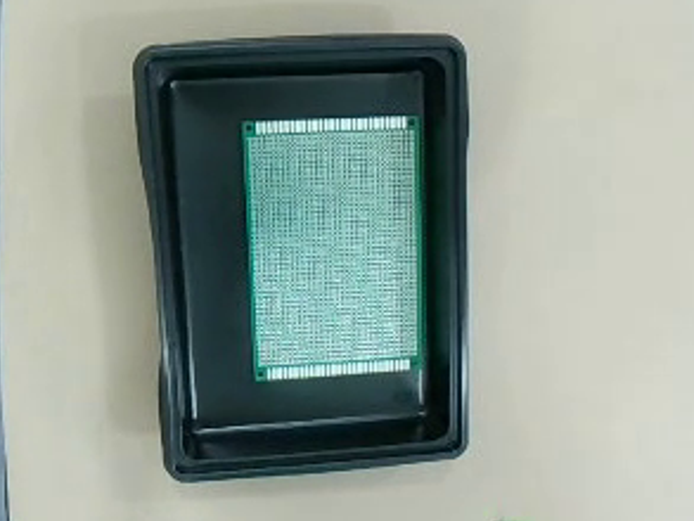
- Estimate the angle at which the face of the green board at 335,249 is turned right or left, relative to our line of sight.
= 9° right
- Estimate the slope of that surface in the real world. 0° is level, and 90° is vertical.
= 1°
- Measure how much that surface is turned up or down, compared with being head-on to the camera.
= 10° down
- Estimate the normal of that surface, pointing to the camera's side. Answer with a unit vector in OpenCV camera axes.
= x=0.17, y=0.19, z=-0.97
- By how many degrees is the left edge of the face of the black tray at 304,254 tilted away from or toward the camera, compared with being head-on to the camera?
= 8° toward
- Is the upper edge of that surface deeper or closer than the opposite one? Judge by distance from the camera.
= Closer
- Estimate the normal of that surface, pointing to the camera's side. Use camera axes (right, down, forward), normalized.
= x=0.18, y=0.18, z=-0.97
